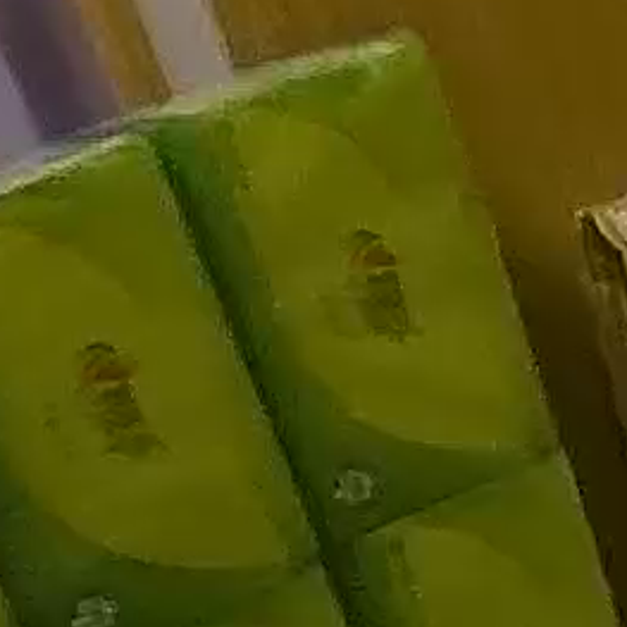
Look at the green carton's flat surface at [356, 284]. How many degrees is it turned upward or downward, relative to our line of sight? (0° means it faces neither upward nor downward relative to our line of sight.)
Down by 1°.

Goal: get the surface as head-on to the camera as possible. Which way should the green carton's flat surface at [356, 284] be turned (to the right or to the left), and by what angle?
Turn it left by 26°.

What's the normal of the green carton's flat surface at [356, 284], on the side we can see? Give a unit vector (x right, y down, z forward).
(0.42, 0.02, -0.91)

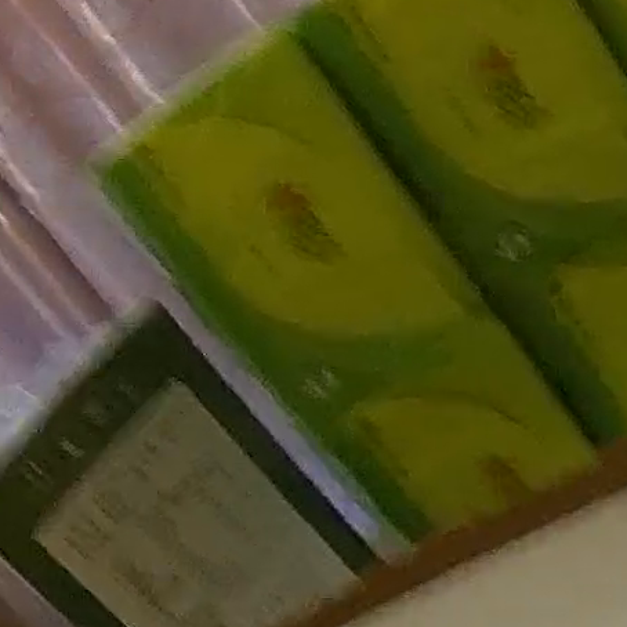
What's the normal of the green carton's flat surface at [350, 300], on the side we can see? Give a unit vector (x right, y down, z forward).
(0.00, 0.20, -0.98)

